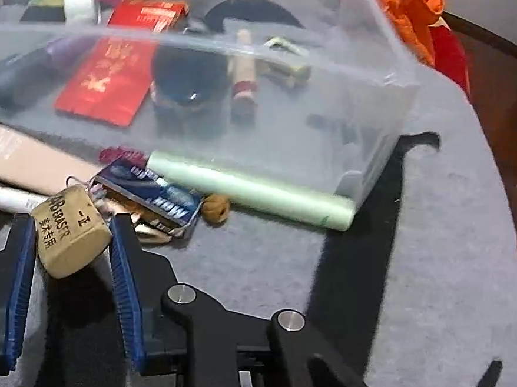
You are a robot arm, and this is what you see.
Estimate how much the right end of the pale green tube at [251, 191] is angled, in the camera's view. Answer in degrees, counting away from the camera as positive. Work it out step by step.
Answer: Ends: right [353, 220]; left [147, 161]
Axis, left to right (right, down, forward): x=0.96, y=0.28, z=0.06
Result: 3
